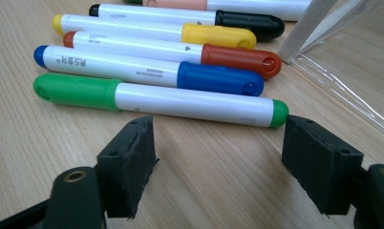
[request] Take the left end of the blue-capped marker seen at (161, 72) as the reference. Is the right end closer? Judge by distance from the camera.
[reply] Yes.
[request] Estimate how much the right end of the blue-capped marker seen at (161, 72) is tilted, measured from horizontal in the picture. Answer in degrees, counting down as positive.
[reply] 7
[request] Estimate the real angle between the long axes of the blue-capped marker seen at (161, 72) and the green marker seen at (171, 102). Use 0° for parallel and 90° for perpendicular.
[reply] 4 degrees.
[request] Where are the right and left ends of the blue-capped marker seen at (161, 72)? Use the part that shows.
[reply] (263, 86) and (33, 56)
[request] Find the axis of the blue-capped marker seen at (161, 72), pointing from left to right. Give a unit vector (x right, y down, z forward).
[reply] x=0.98, y=0.15, z=-0.14
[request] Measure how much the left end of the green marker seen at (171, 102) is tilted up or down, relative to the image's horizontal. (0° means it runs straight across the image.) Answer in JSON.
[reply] {"direction": "up", "degrees": 7}
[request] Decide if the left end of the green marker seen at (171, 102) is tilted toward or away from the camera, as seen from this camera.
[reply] Away.
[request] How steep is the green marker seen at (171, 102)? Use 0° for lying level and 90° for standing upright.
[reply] 1 degree.
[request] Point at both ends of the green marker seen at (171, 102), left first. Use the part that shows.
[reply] (33, 85) and (287, 116)
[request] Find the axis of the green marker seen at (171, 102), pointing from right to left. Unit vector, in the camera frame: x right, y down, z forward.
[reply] x=-0.99, y=-0.12, z=0.08
